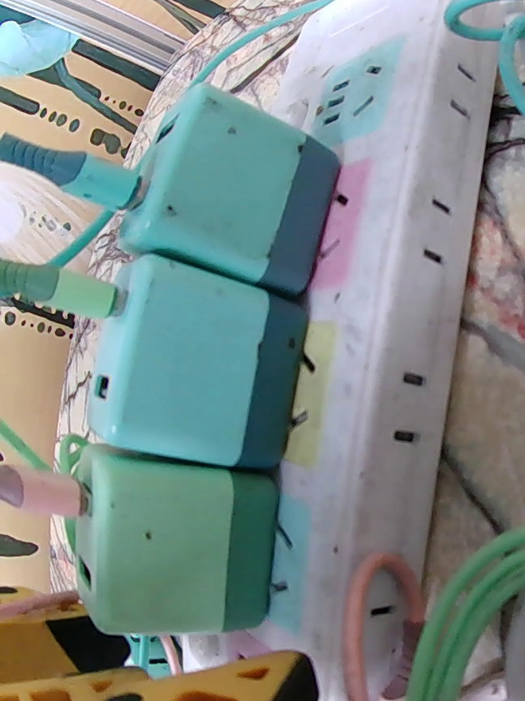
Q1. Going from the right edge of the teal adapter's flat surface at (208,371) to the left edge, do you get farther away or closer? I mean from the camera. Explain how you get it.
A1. Normal (right, down, forward): x=0.45, y=0.03, z=-0.89
Result: closer

